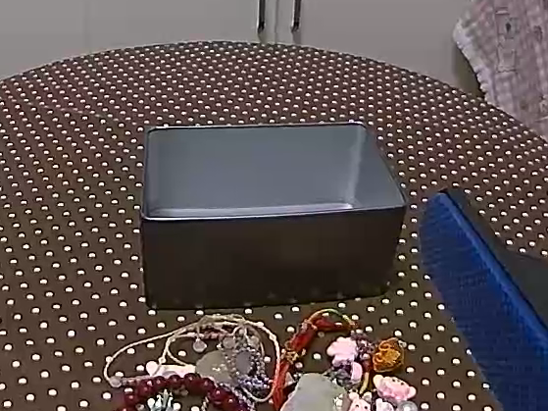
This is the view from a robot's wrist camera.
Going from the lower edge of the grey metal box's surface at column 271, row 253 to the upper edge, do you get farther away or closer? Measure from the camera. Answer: closer
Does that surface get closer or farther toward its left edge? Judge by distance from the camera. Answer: closer
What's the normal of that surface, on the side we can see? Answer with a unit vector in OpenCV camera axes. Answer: x=0.15, y=0.60, z=-0.78
